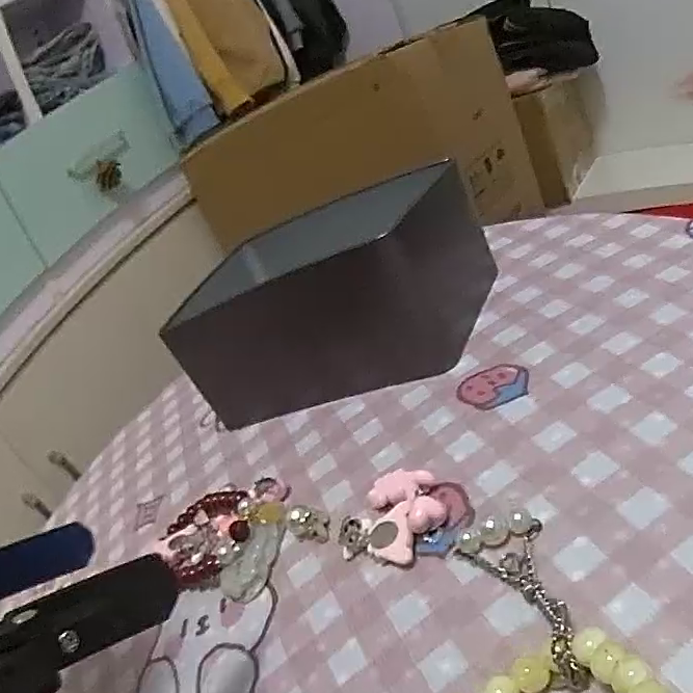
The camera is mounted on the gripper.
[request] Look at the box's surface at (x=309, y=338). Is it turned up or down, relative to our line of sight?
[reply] Down.
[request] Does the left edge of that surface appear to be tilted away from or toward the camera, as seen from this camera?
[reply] Away.
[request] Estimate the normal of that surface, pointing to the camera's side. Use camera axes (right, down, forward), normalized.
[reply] x=-0.35, y=0.58, z=-0.73
